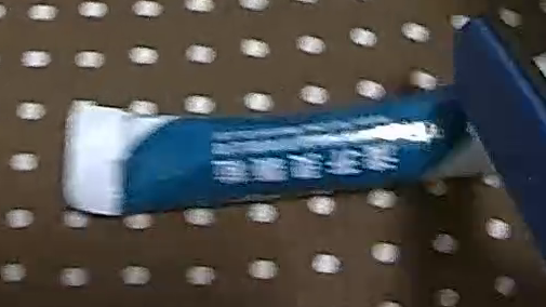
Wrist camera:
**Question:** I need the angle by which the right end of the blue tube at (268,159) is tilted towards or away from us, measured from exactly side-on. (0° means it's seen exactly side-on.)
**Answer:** towards by 1 degree

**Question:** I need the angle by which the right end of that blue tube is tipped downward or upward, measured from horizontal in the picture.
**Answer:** up by 5 degrees

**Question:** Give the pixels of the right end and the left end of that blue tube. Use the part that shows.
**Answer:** (472,130) and (61,167)

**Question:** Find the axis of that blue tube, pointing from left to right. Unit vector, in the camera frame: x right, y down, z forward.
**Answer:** (1.00, -0.08, 0.00)

